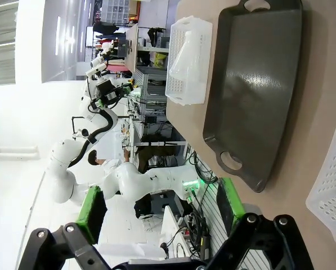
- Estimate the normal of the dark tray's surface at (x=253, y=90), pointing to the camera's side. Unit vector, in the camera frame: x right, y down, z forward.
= x=-0.95, y=0.02, z=-0.30
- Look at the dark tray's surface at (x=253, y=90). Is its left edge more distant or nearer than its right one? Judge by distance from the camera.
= more distant
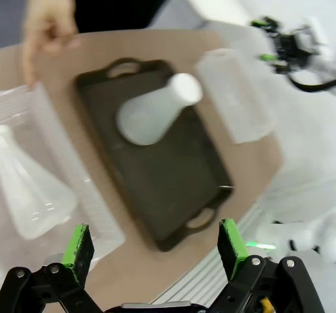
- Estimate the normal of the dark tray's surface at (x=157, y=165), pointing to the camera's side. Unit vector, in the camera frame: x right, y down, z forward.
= x=0.59, y=-0.25, z=-0.77
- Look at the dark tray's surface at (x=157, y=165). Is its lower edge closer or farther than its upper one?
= closer
